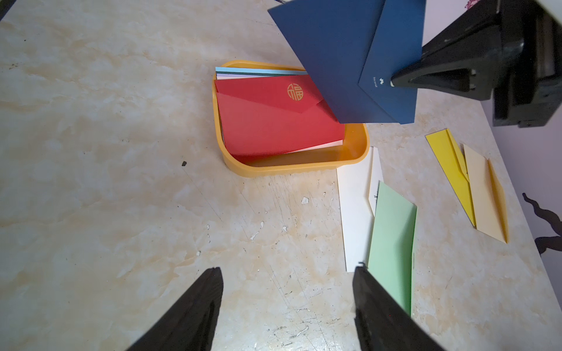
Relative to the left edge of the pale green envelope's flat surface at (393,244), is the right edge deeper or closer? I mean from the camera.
deeper

